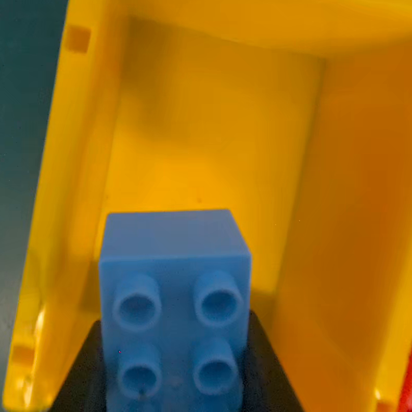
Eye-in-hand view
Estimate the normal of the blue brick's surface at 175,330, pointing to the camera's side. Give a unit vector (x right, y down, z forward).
[0.15, 0.33, -0.93]

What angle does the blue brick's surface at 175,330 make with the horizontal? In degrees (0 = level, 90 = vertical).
1 degree

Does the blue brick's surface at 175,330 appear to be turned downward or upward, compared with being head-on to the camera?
downward

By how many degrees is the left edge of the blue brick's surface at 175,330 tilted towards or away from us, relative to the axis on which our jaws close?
2 degrees towards us

